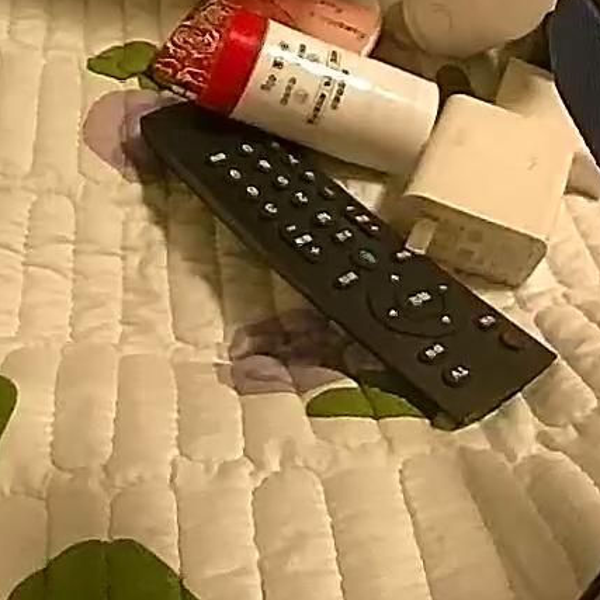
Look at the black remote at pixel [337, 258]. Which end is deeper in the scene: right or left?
Left
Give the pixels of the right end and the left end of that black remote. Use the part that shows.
[519, 402] and [164, 99]
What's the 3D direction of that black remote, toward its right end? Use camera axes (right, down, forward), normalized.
[0.64, 0.65, -0.41]
